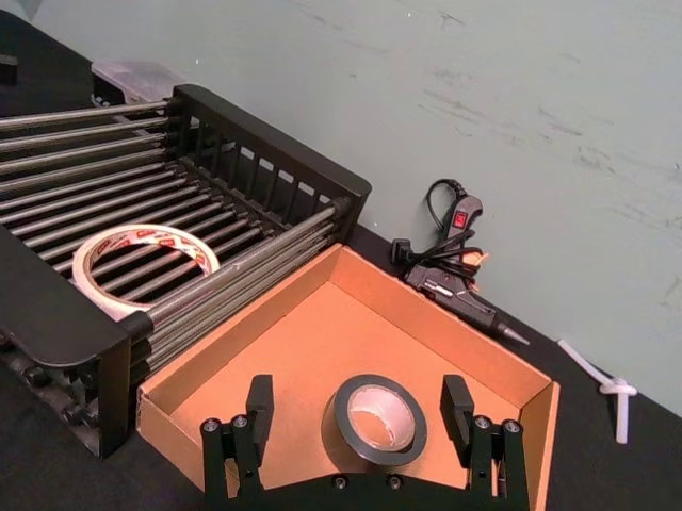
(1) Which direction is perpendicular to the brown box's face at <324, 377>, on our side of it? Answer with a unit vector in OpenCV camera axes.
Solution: [0.31, -0.77, -0.56]
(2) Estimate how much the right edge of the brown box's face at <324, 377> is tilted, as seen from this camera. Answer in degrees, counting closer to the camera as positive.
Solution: -20
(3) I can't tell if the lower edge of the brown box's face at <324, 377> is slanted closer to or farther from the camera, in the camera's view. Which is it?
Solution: Closer to the camera.
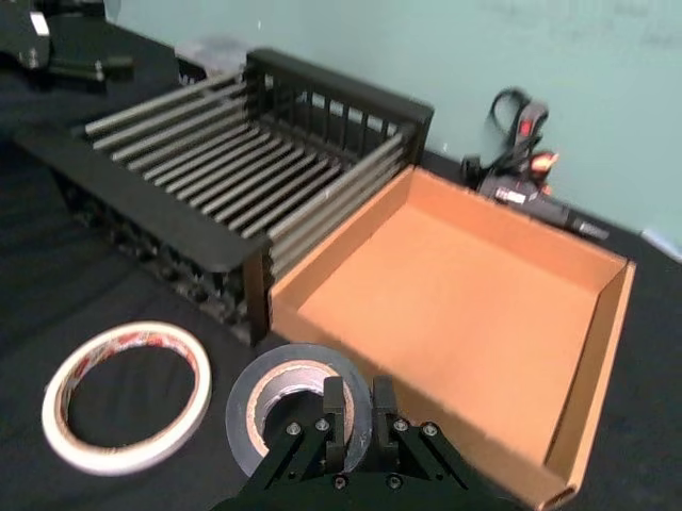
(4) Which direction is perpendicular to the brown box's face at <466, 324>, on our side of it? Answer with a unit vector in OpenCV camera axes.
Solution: [0.08, -0.71, -0.70]
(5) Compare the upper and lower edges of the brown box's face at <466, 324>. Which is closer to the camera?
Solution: The lower edge.
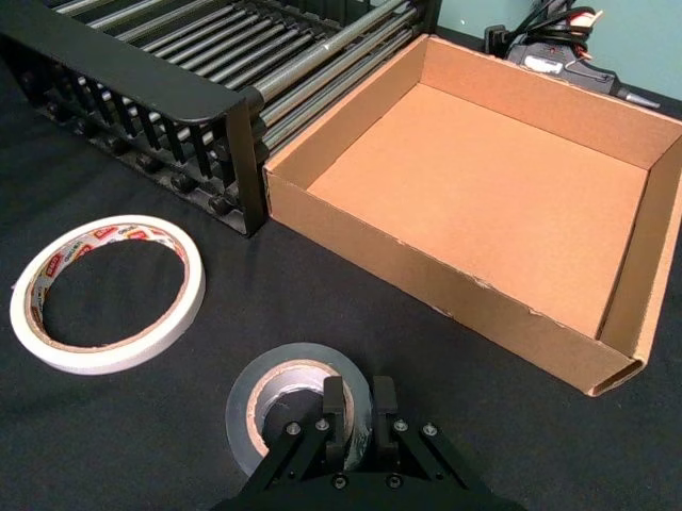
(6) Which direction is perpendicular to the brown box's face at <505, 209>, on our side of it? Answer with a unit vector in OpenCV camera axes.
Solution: [0.03, -0.61, -0.79]
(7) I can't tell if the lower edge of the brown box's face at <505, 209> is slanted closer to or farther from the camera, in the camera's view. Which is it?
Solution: Closer to the camera.
